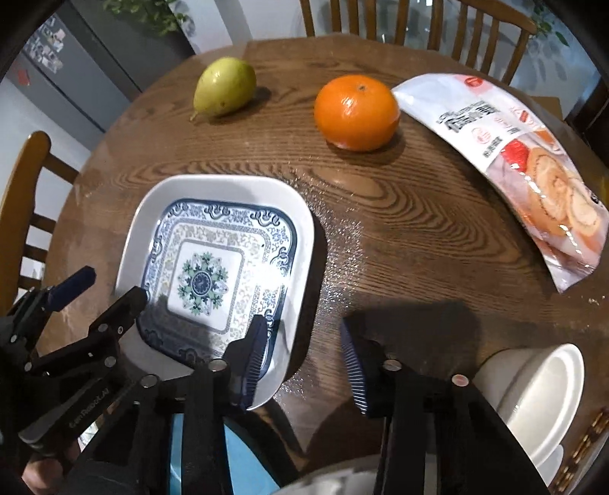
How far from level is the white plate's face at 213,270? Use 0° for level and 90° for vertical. 1 degree
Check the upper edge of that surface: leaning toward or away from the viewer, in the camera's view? away
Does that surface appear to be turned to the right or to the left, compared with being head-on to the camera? left
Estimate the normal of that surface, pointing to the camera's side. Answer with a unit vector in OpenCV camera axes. [-0.12, -0.25, -0.96]
